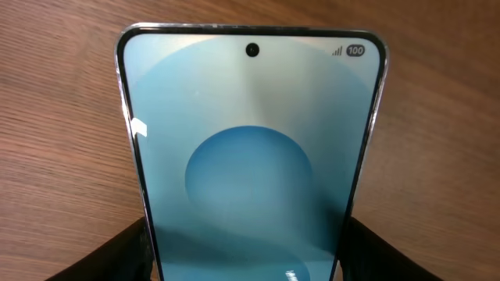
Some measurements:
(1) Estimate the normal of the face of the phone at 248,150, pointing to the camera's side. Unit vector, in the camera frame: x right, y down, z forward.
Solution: (0.01, 0.39, -0.92)
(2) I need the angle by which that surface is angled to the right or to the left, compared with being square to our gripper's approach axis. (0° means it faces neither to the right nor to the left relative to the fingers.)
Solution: 1 degree right
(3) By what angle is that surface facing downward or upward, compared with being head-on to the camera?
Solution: 25 degrees down
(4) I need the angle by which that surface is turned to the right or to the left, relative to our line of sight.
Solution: 0 degrees
